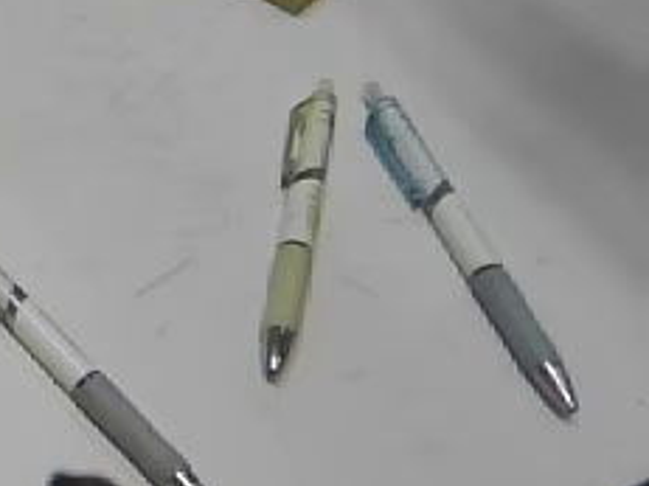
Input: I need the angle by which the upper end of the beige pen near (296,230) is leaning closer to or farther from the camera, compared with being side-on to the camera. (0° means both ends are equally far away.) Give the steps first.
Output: Ends: upper (319,78); lower (274,381)
Axis, lower to upper (right, down, forward): x=0.08, y=-0.67, z=0.74
Result: Farther by 48 degrees
